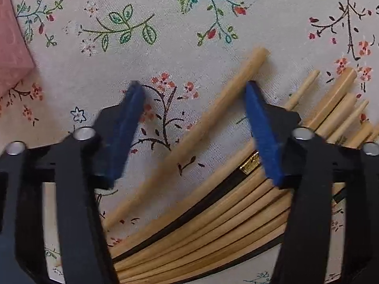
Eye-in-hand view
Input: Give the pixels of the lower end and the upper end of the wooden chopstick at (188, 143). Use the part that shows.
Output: (104, 228) and (265, 48)
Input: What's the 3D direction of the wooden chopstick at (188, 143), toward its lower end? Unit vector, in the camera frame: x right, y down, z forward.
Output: [-0.62, 0.73, 0.30]
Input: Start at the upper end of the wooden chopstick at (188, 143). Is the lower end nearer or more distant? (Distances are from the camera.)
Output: more distant
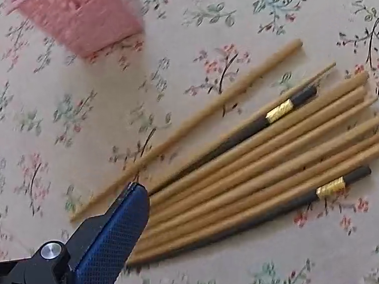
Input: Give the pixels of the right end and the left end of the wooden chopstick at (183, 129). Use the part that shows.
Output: (301, 40) and (71, 222)
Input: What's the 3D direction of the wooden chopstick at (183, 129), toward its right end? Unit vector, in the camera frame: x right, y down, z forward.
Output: [0.78, -0.61, -0.15]
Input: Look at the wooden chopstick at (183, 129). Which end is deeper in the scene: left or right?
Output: the left end
